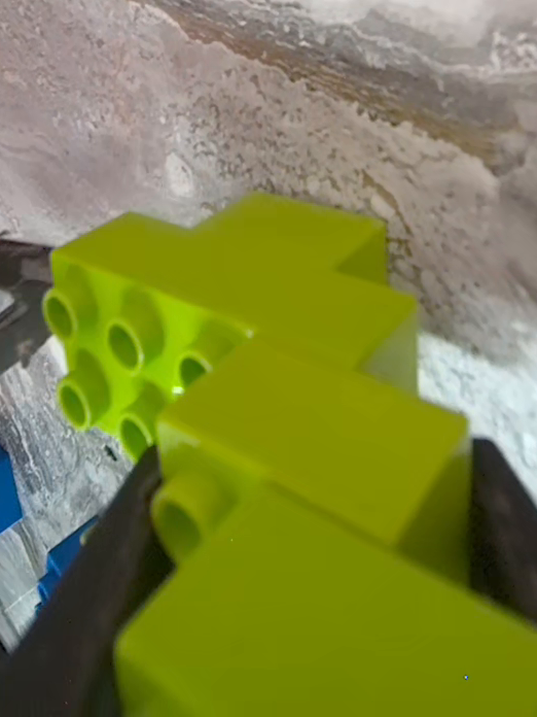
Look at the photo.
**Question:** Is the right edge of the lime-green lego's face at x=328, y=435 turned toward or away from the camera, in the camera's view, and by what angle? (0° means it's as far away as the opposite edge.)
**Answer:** toward by 2°

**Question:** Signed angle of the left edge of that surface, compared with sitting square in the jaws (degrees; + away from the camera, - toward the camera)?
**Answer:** 2

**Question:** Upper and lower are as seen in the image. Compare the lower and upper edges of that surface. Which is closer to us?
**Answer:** lower

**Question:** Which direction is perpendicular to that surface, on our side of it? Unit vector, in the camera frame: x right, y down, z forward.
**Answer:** [-0.06, -0.77, -0.64]

